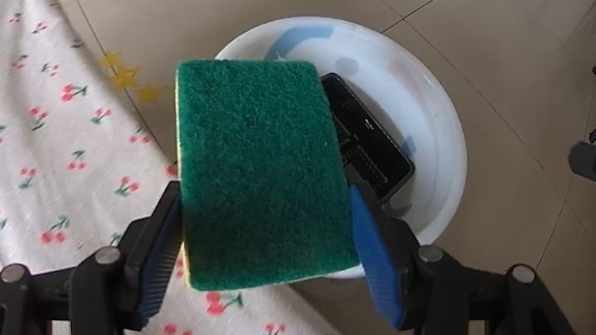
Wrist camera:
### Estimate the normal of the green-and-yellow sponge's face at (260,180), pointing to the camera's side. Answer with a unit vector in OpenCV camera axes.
[0.27, -0.26, -0.93]

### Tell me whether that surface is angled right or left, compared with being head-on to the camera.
Right.

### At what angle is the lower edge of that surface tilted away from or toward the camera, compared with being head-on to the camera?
Toward the camera by 13 degrees.

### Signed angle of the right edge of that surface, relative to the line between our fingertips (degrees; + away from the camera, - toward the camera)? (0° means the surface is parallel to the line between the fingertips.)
10

